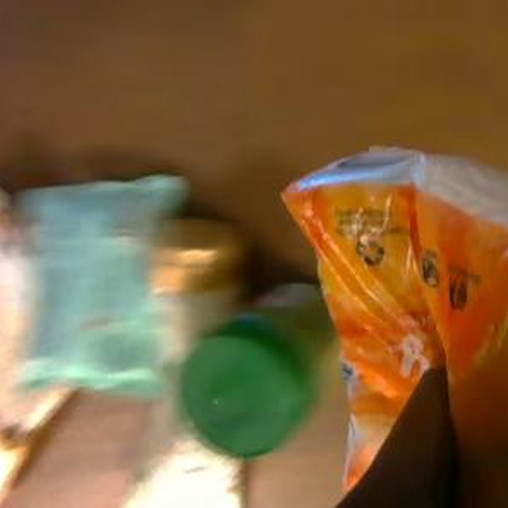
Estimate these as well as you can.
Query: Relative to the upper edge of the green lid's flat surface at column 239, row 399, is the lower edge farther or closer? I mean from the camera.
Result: farther
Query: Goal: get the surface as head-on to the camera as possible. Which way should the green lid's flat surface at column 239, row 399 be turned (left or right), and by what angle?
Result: turn it 33 degrees right
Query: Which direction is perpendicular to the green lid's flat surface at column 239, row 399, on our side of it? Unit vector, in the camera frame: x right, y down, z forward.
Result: [-0.49, 0.25, -0.84]
